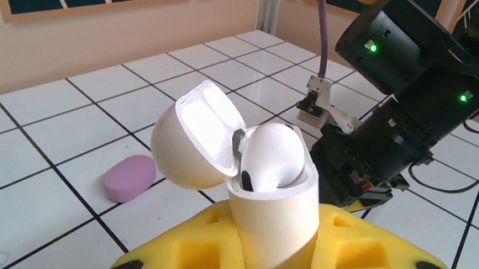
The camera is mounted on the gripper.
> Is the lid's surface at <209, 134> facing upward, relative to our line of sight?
Yes
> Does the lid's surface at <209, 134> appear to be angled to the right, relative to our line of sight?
Yes
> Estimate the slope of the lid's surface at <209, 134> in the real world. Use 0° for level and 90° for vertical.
43°
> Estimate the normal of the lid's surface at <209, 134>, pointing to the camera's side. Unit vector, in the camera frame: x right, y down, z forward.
x=0.74, y=-0.54, z=-0.39
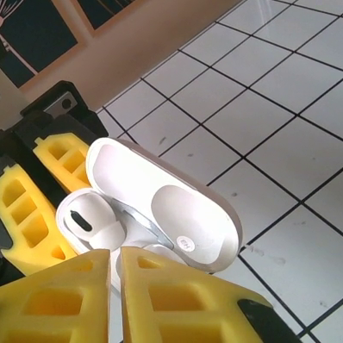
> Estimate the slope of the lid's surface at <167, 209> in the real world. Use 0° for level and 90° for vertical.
48°
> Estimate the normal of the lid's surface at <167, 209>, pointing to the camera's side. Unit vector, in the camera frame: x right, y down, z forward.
x=-0.54, y=0.23, z=-0.81
